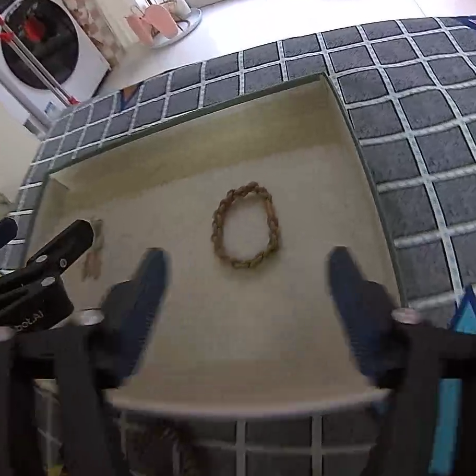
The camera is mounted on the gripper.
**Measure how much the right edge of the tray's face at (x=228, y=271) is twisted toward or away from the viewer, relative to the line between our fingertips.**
toward the viewer by 19 deg

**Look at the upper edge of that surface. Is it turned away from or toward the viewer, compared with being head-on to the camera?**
away from the viewer

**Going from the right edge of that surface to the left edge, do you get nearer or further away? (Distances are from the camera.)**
further away

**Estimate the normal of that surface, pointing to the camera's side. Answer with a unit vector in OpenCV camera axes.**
x=-0.35, y=-0.37, z=-0.86

